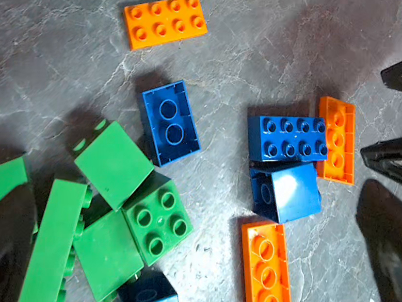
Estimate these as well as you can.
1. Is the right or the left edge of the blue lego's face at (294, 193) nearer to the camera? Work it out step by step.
Normal (right, down, forward): x=0.36, y=0.07, z=-0.93
Result: left
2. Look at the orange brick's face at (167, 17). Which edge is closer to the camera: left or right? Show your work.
Normal (right, down, forward): x=0.36, y=0.05, z=-0.93
Result: left
